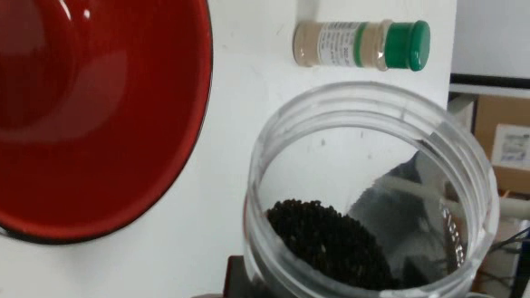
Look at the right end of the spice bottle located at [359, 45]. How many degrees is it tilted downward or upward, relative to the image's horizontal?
down by 1 degree
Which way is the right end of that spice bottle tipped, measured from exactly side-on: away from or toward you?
toward
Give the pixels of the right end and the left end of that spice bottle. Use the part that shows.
[429, 46] and [293, 43]
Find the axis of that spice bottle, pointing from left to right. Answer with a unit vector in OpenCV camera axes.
(0.84, 0.13, -0.52)
